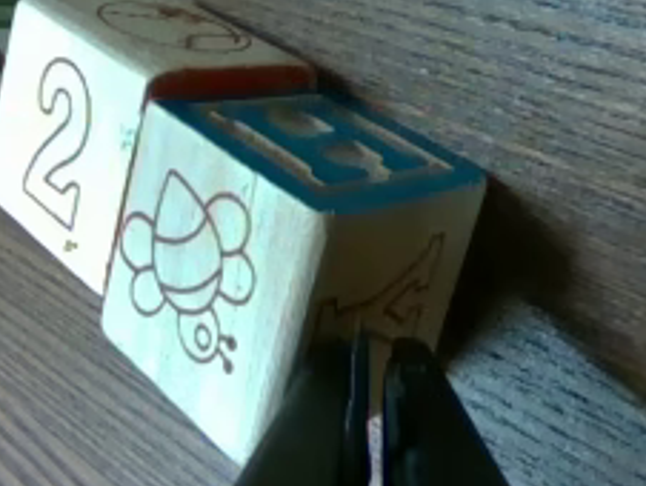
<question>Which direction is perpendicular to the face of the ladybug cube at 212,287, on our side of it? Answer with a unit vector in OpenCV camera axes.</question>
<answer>(-0.67, 0.14, -0.73)</answer>
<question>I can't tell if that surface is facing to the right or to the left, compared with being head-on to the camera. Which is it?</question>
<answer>to the left</answer>
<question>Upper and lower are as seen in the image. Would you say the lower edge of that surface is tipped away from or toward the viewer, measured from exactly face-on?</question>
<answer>away from the viewer</answer>
